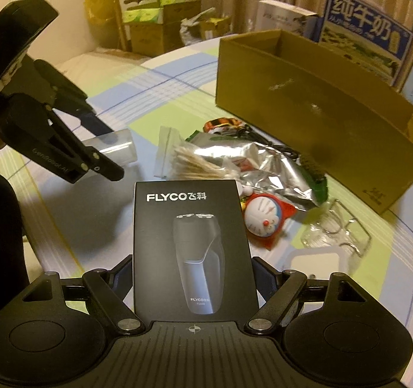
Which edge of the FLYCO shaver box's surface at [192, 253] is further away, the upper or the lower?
the upper edge
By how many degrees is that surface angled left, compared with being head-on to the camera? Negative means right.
-3
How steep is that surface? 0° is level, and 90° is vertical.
3 deg
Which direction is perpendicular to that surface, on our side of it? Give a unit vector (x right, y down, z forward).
(0.11, -0.54, -0.83)
